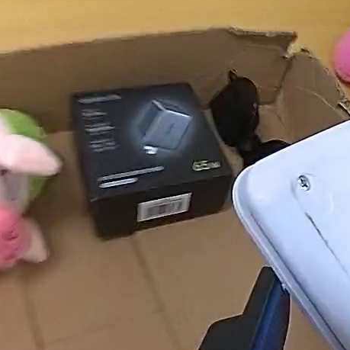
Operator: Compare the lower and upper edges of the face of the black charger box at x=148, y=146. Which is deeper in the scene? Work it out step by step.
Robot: Normal (right, down, forward): [0.14, -0.61, -0.78]
Result: The upper edge
